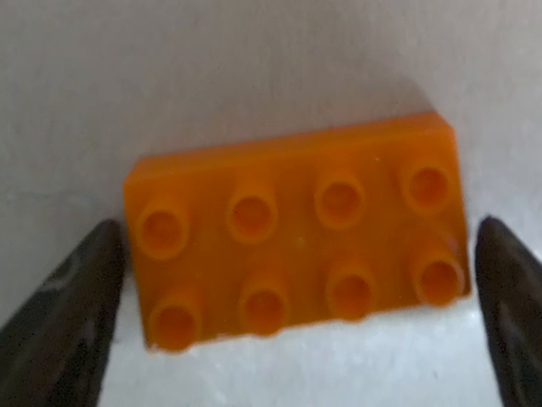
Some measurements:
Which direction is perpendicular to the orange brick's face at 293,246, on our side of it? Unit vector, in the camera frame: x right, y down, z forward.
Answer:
x=-0.04, y=0.34, z=-0.94
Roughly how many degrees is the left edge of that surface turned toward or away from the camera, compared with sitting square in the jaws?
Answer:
0 degrees.
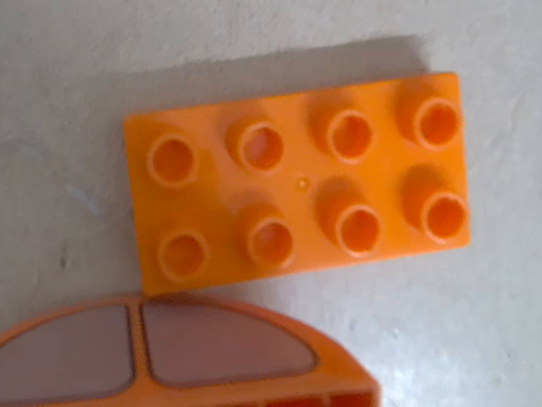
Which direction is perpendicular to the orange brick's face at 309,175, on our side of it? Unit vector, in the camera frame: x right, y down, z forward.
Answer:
x=0.26, y=0.18, z=-0.95
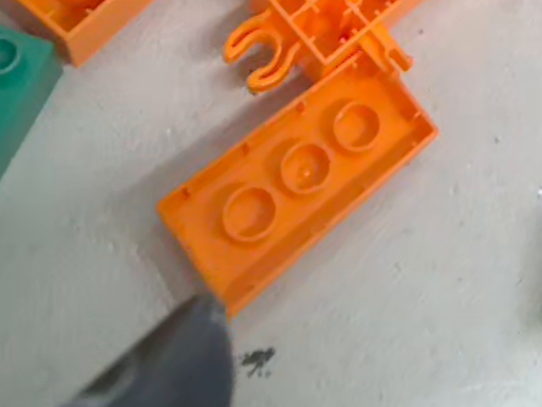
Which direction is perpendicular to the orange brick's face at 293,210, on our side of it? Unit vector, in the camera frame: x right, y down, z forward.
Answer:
x=0.06, y=-0.21, z=-0.98
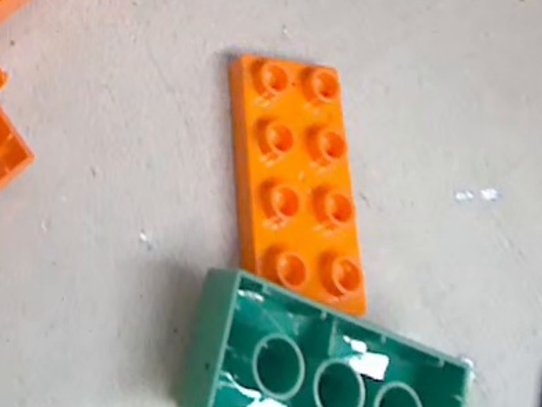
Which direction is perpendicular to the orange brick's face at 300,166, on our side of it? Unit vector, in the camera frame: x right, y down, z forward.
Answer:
x=0.43, y=-0.23, z=-0.87
